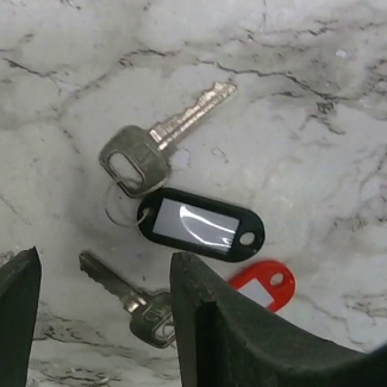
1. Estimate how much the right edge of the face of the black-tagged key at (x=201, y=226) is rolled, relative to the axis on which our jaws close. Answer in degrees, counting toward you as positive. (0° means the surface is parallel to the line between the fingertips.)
3
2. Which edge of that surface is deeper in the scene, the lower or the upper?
lower
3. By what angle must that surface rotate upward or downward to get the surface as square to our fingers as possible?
turn it down by 31°
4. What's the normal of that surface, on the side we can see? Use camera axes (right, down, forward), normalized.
x=0.10, y=0.31, z=-0.95
